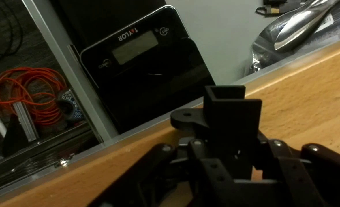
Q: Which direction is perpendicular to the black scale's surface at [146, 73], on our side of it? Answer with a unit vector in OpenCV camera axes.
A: (-0.02, 0.10, -1.00)
